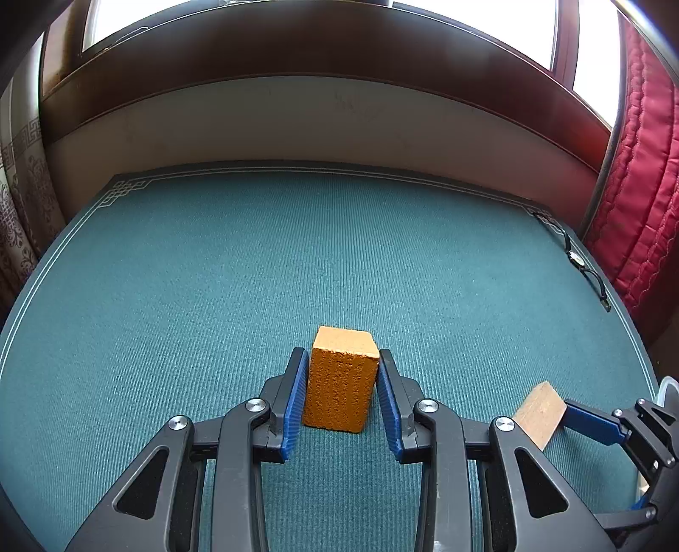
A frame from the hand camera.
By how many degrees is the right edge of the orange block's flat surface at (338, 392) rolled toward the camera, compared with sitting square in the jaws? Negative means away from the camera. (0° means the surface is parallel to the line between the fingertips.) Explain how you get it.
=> Normal (right, down, forward): x=-0.02, y=0.06, z=-1.00
Line between the fingertips: x=1.00, y=0.01, z=0.01
Result: 2
